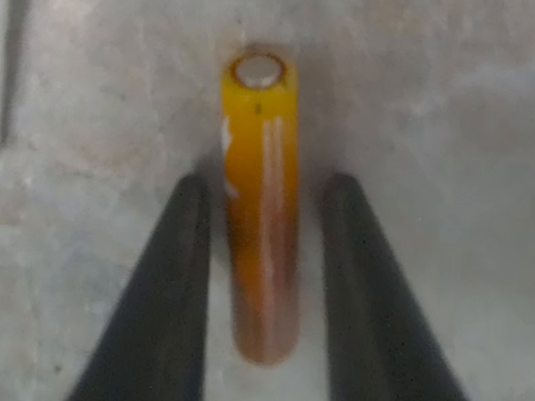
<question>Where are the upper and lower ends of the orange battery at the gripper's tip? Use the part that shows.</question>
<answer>258,50 and 267,364</answer>
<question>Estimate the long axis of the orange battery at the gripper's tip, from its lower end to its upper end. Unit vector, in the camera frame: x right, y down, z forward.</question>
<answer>[-0.03, -0.79, -0.61]</answer>
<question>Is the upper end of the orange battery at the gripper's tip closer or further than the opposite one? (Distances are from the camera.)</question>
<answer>Closer</answer>
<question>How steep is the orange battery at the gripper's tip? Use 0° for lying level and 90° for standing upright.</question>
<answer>6°</answer>
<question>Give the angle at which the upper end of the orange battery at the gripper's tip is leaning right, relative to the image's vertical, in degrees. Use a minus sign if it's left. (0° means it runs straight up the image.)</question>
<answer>-2</answer>
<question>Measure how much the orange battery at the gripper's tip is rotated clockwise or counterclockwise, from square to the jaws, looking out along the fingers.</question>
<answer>Counterclockwise by 2°</answer>
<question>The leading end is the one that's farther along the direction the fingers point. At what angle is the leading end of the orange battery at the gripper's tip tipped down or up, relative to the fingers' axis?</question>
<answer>Up by 73°</answer>
